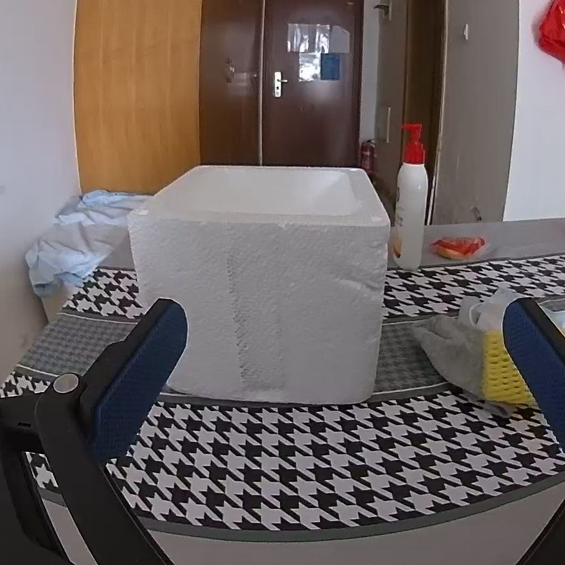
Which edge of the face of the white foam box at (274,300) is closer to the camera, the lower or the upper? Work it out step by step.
Normal (right, down, forward): x=-0.08, y=0.48, z=-0.87
Result: upper
